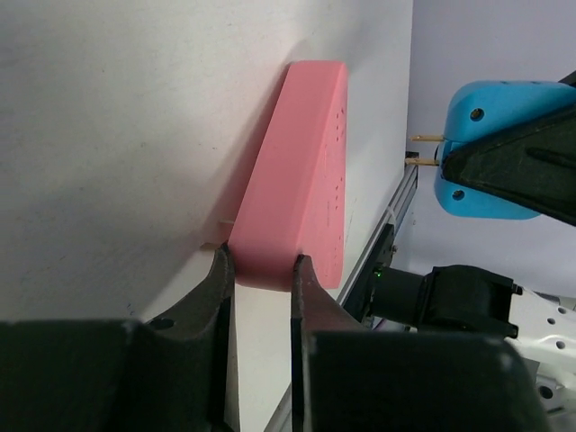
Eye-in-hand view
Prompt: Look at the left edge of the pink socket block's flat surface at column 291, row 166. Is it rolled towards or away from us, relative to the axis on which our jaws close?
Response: away

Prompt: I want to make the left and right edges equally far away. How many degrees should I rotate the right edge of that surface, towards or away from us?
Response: turn it 11° away from us

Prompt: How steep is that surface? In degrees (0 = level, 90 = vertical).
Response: 80°

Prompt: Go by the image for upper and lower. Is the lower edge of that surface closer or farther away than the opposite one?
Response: closer

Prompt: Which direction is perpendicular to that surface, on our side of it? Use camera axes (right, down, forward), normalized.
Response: (-0.16, -0.50, -0.85)

